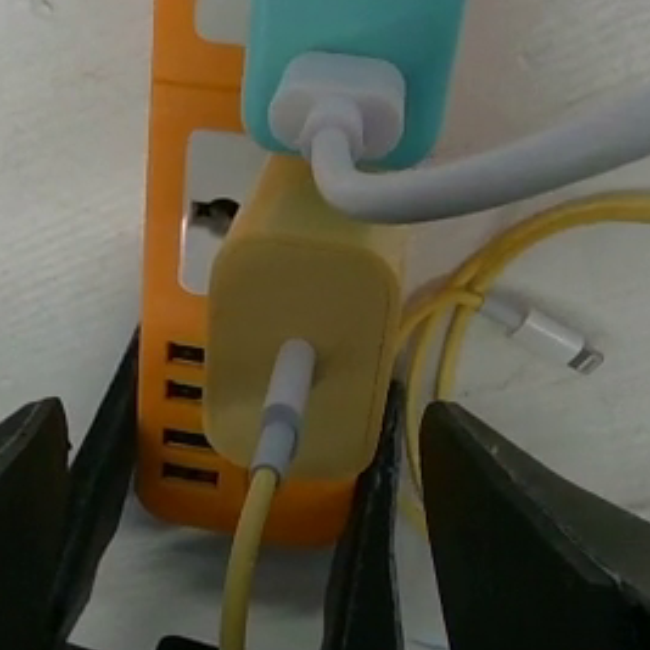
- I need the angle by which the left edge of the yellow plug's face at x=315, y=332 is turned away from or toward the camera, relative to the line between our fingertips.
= away from the camera by 8°
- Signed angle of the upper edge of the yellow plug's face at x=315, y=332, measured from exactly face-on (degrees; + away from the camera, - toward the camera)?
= -30
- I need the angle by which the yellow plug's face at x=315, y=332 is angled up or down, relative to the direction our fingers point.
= up by 21°
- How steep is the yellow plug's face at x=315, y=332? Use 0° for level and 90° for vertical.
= 1°
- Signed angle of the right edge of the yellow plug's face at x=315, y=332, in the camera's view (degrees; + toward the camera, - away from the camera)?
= 5
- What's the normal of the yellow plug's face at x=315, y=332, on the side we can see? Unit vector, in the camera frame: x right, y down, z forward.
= x=-0.07, y=0.49, z=-0.87
